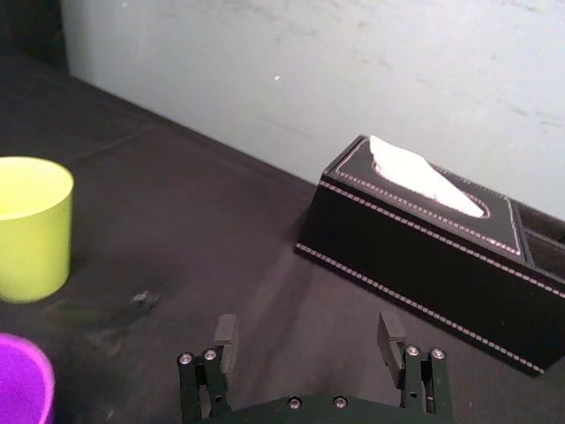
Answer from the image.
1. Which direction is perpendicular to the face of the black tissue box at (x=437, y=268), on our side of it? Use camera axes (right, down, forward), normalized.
(-0.44, 0.45, -0.78)
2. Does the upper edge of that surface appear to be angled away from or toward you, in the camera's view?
toward
